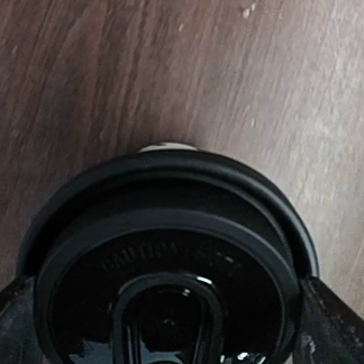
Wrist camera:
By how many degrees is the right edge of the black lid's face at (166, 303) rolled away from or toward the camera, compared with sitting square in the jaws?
1° toward

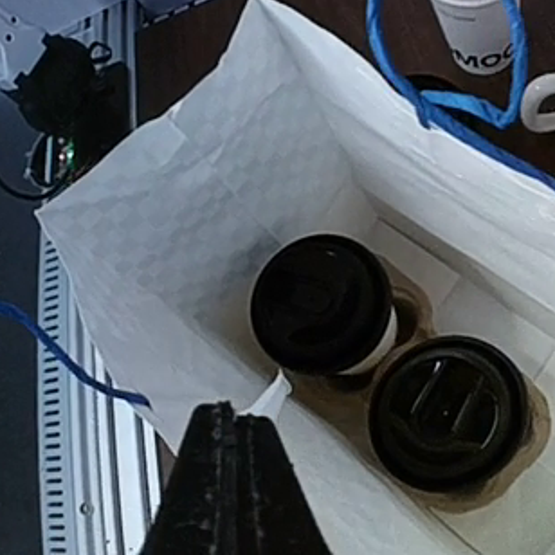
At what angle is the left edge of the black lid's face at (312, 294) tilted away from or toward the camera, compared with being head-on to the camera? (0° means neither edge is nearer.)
19° away

